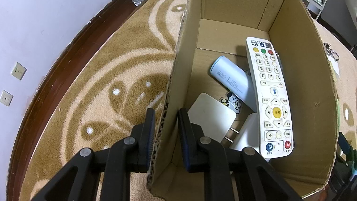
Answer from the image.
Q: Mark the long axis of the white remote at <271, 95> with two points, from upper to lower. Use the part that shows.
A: <256, 34> and <274, 157>
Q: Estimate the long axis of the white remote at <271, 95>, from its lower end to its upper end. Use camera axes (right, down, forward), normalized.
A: (0.12, -0.92, 0.36)
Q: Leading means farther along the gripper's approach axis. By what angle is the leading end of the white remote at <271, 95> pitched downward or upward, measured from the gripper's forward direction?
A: up by 44 degrees
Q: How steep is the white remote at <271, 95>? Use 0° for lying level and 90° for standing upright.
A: 2 degrees
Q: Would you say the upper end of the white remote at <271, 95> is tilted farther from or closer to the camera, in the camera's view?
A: farther
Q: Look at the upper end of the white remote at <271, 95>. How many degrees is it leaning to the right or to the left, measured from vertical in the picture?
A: left by 8 degrees
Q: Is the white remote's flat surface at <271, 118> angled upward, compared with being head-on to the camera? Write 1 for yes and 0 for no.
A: 1
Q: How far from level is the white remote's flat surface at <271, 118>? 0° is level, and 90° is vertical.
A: 2 degrees
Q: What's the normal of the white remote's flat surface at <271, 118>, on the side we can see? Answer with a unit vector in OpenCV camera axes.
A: (-0.05, -0.33, -0.94)
